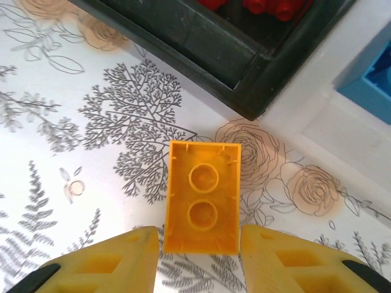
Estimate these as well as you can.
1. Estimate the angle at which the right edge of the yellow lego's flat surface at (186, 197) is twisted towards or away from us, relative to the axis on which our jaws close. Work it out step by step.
Normal (right, down, forward): [0.03, -0.17, -0.98]
Line between the fingertips: [1.00, -0.02, -0.01]
Result: Away by 2 degrees
